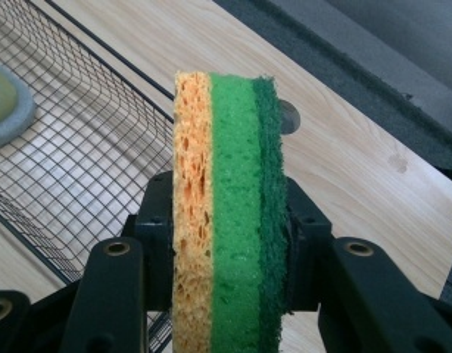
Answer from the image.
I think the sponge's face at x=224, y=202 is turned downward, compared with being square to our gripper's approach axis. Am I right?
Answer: Nope.
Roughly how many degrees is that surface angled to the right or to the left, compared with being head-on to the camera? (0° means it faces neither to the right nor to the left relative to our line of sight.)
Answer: Right by 3 degrees.
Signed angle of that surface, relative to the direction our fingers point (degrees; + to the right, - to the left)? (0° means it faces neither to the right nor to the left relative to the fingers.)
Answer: -4
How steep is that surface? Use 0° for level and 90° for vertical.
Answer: 17 degrees.
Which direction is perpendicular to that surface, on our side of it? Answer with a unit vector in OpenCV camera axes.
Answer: (0.06, -0.16, -0.99)
